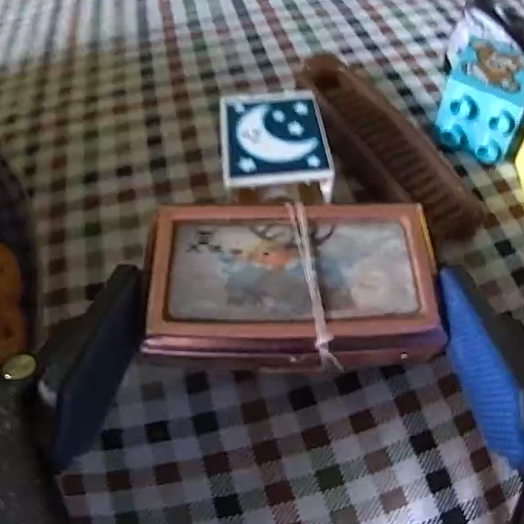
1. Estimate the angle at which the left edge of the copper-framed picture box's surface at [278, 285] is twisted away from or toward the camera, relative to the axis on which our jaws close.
toward by 2°
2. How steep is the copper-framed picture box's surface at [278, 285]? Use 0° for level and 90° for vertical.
2°
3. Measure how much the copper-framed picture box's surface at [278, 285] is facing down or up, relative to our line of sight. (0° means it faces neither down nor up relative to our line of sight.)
up by 26°
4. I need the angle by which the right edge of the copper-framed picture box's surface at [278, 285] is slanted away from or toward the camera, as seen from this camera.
away by 2°
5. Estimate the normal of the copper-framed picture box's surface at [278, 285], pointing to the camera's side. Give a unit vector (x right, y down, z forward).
x=0.00, y=-0.49, z=-0.87
